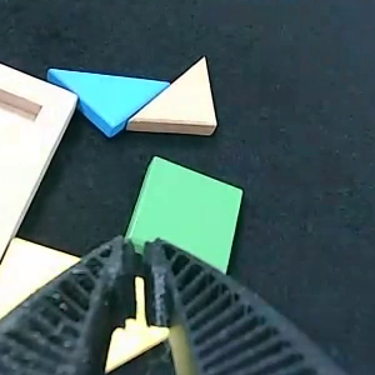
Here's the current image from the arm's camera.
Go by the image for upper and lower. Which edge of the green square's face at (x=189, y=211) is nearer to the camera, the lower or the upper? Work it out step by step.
Normal (right, down, forward): [0.29, -0.43, -0.86]
Result: Lower
